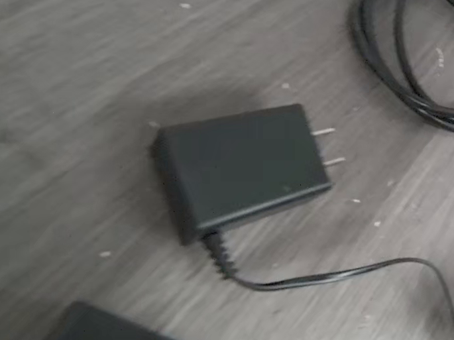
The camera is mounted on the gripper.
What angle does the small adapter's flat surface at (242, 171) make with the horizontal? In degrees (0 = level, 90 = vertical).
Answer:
1 deg
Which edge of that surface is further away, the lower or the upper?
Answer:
upper
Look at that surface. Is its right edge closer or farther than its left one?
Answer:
farther
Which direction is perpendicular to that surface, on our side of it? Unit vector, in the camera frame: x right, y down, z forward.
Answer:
(0.24, -0.30, -0.92)
